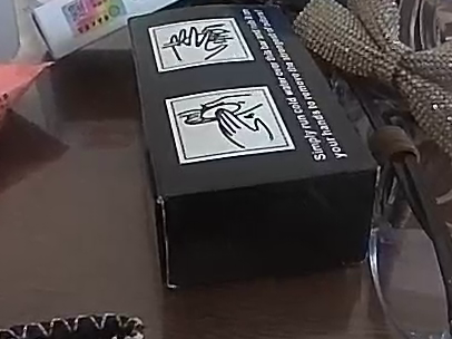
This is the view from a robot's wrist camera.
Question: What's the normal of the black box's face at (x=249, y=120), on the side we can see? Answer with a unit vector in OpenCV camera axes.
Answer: x=-0.01, y=-0.79, z=-0.61

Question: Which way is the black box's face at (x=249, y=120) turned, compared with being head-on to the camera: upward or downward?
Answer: Up.

